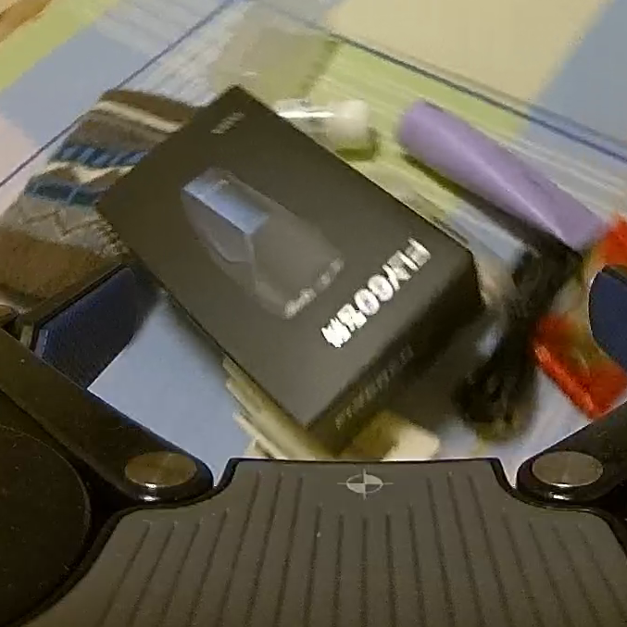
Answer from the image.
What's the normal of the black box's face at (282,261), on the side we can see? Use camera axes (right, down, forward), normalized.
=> x=-0.22, y=-0.36, z=-0.91
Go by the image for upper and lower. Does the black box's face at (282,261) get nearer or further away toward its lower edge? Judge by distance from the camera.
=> Nearer
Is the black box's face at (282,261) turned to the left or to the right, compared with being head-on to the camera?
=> Left
